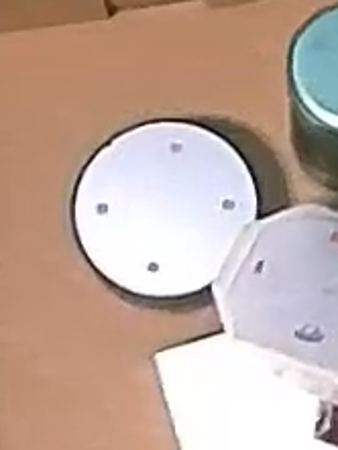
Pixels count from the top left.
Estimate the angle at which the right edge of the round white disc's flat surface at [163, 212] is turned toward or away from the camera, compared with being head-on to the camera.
5° toward
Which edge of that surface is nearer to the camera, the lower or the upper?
Lower
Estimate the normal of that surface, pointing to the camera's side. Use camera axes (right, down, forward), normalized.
x=-0.08, y=-0.29, z=-0.95
